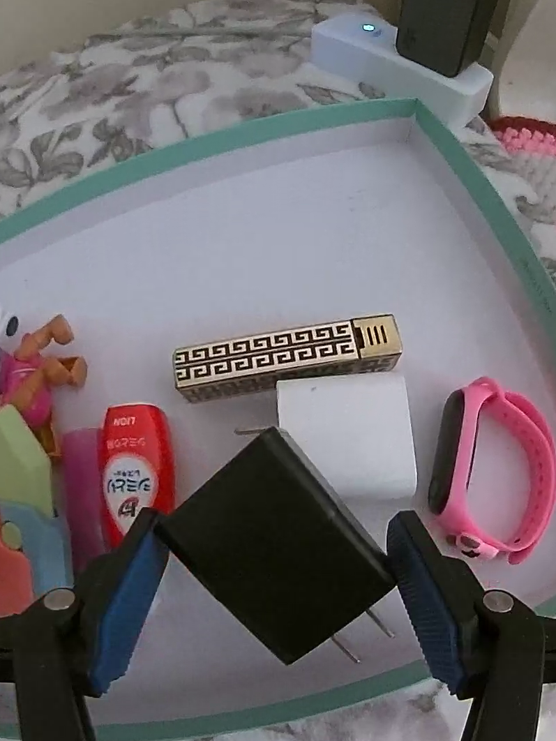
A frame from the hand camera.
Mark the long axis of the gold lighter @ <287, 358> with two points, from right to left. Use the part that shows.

<401, 335> and <174, 383>

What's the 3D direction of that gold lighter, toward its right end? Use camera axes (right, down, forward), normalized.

(0.98, -0.21, -0.03)

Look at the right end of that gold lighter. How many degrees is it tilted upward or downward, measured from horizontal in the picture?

up by 12 degrees

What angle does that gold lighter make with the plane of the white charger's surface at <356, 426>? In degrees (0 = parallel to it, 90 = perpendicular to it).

2 degrees

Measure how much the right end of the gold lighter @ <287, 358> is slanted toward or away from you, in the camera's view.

0 degrees

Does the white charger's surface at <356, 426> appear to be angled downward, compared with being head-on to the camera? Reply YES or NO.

NO

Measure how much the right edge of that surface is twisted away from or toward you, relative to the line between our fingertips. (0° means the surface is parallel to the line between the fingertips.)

toward by 4 degrees

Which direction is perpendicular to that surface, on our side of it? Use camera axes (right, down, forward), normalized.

(-0.06, -0.32, -0.95)

